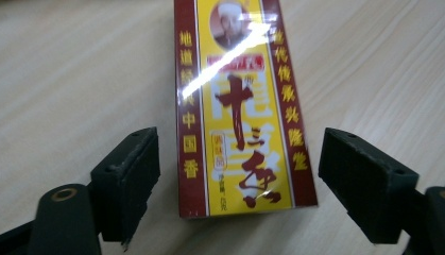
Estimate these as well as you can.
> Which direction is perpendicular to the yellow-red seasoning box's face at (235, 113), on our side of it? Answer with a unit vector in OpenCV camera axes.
x=0.06, y=-0.28, z=-0.96
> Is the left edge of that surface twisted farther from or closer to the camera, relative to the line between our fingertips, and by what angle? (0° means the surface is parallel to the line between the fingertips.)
3 deg closer to the camera
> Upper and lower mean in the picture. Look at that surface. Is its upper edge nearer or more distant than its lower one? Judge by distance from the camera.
More distant
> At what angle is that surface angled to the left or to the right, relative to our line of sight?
7 deg to the right
